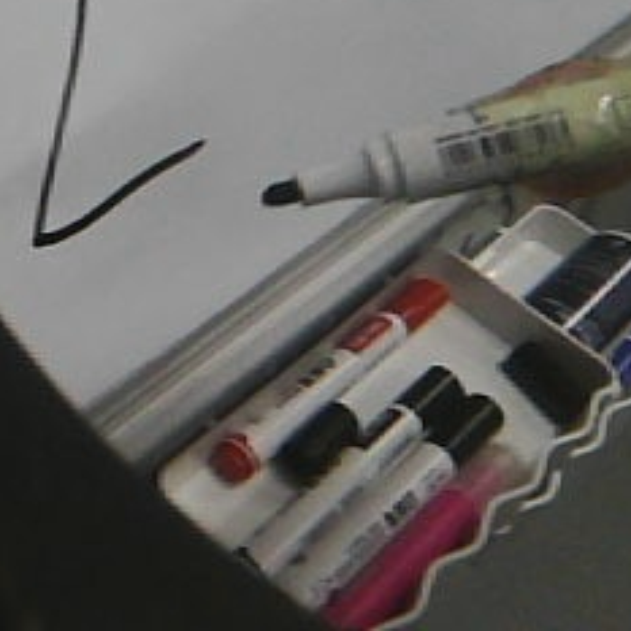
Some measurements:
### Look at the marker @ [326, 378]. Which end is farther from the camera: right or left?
right

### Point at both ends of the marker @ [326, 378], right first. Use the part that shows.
[439, 281] and [215, 473]

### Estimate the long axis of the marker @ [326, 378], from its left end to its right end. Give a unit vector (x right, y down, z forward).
(0.55, -0.46, 0.70)

